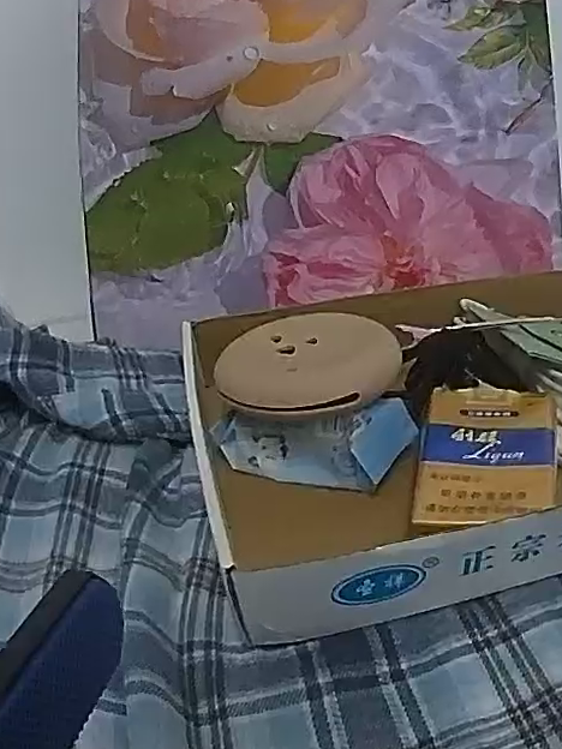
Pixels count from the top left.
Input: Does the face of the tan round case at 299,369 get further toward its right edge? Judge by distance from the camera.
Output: nope
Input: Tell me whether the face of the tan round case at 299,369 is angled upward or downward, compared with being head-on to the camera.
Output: upward
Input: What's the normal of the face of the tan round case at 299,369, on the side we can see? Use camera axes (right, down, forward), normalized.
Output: [-0.16, -0.75, -0.65]
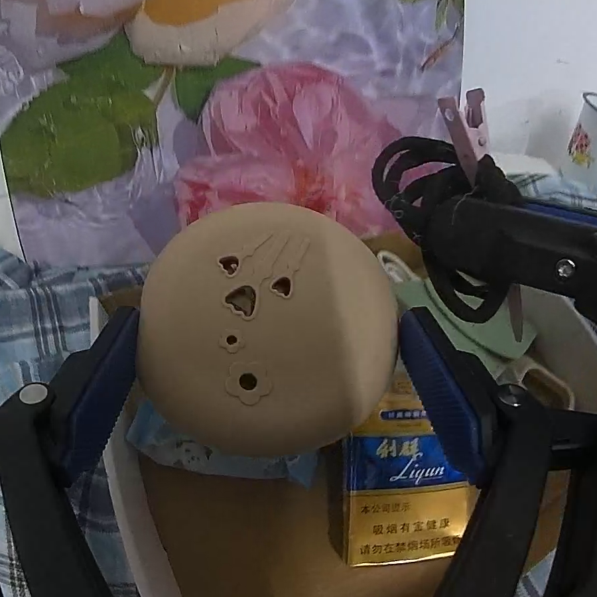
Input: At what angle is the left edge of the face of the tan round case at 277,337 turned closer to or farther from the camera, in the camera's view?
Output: closer to the camera by 2 degrees
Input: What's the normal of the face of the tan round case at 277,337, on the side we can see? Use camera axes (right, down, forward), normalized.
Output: [0.07, -0.27, -0.96]
